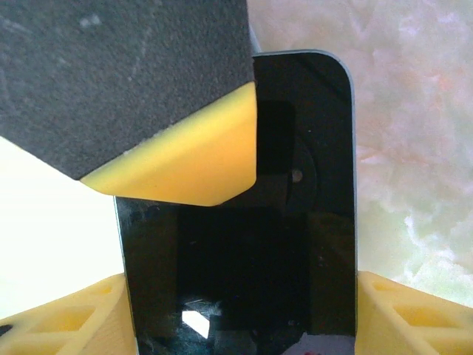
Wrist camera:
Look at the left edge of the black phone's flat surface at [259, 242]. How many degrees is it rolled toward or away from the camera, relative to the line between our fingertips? 1 deg toward
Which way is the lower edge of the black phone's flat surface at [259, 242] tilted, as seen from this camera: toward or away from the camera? Away
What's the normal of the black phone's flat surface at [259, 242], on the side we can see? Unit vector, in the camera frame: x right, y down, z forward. [-0.01, 0.11, -0.99]
